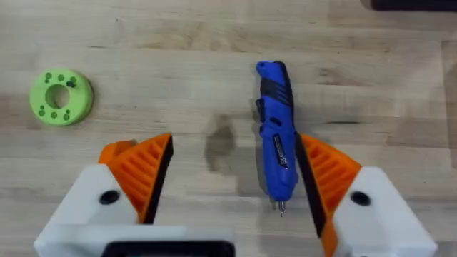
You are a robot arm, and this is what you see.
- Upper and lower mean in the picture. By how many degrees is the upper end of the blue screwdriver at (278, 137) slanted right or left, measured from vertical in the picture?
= Left by 3 deg
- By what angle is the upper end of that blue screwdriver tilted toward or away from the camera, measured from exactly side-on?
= Away by 1 deg
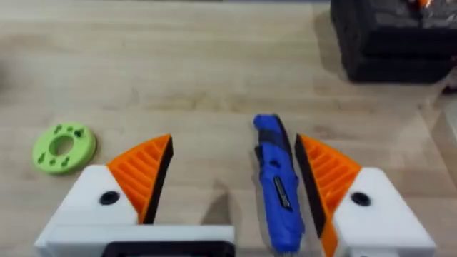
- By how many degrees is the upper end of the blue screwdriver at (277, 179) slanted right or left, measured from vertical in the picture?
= Left by 8 deg
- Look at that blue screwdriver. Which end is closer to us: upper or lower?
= Lower
